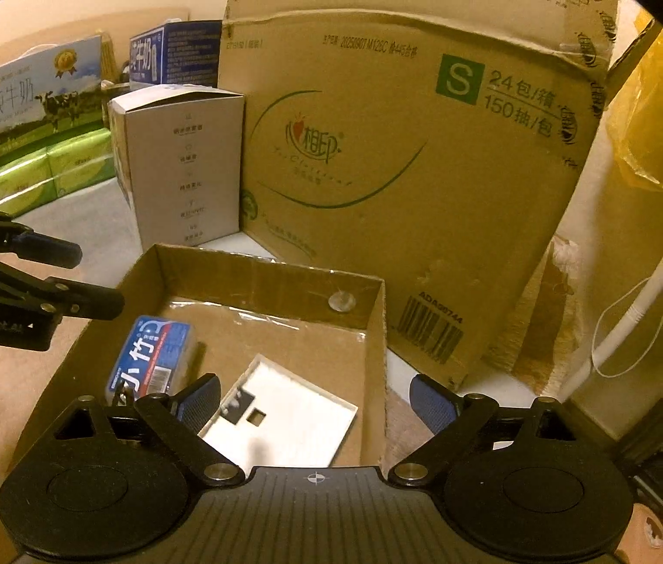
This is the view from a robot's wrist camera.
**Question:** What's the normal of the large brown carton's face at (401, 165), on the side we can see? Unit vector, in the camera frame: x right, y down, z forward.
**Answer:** [-0.69, 0.37, -0.62]

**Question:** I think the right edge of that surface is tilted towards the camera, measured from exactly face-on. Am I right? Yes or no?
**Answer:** Yes

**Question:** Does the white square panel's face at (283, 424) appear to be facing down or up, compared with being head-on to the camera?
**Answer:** Up

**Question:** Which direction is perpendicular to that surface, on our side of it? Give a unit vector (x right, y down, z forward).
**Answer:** [0.12, -0.76, -0.64]

